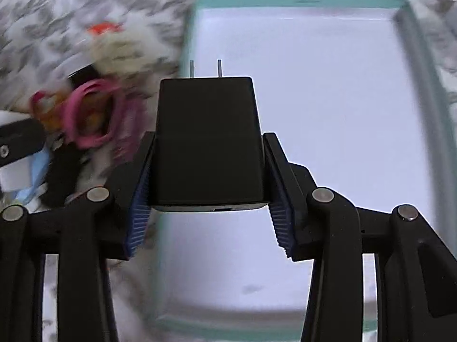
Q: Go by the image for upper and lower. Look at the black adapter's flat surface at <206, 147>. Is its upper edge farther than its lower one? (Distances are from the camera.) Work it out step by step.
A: Normal (right, down, forward): (0.06, -0.24, -0.97)
Result: Yep
